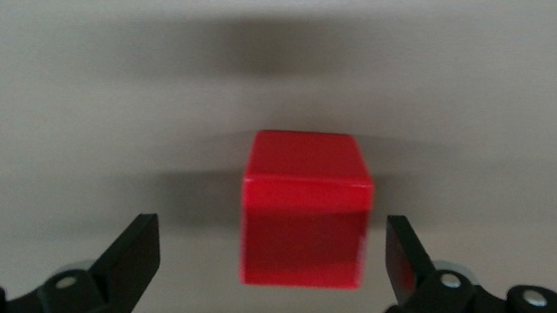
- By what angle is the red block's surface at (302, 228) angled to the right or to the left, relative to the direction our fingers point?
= 1° right
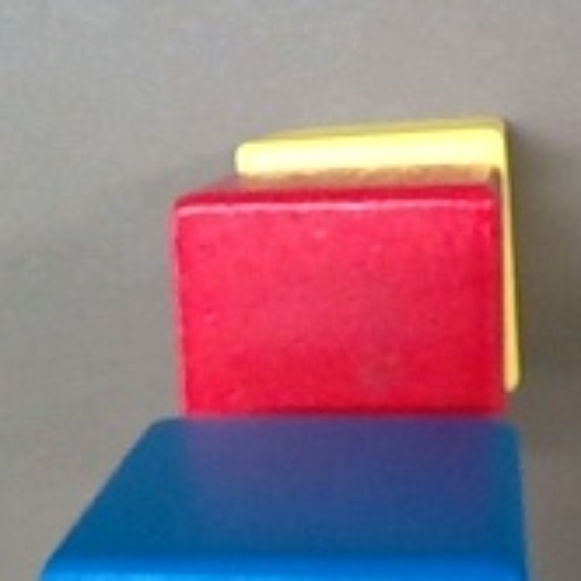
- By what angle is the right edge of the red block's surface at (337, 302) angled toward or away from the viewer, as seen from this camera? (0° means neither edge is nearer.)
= 11° toward
